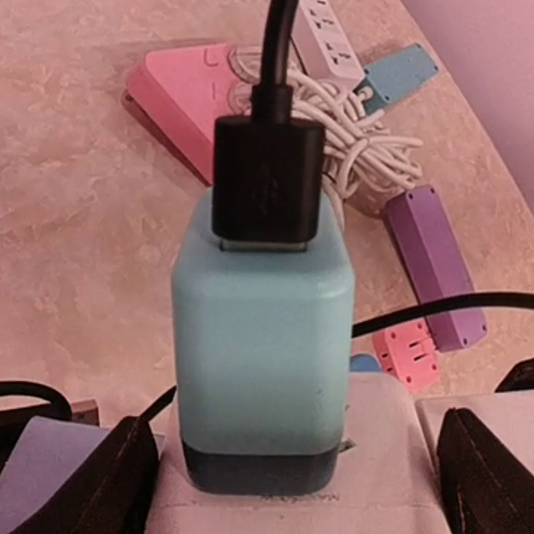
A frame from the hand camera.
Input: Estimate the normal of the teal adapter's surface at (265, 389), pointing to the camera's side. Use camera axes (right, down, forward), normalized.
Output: [0.00, 0.44, -0.90]
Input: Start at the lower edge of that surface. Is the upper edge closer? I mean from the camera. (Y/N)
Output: Y
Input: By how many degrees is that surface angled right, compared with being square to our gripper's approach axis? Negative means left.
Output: 2
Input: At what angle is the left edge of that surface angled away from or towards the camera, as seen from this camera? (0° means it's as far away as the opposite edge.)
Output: 0°
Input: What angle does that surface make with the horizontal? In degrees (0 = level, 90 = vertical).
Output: 55°
